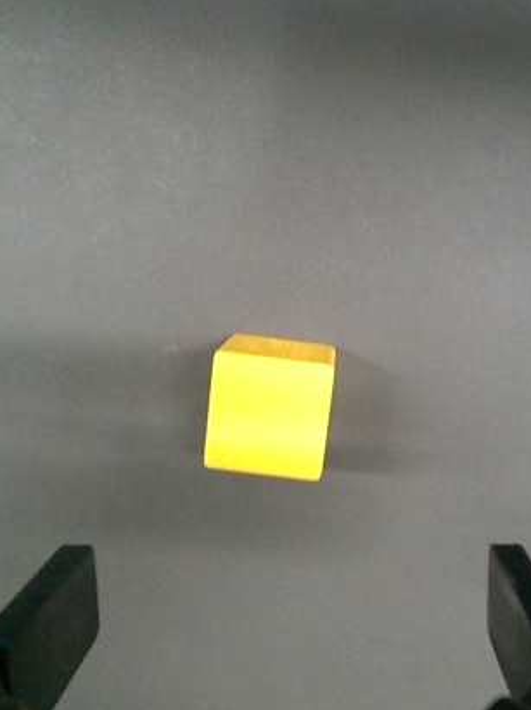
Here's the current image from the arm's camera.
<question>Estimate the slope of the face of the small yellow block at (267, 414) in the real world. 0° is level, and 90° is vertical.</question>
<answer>4 degrees</answer>
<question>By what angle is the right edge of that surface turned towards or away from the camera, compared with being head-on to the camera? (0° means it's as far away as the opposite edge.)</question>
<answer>2 degrees towards</answer>
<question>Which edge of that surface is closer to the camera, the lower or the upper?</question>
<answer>Upper</answer>
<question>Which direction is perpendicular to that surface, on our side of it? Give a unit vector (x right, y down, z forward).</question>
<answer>(-0.04, 0.20, -0.98)</answer>
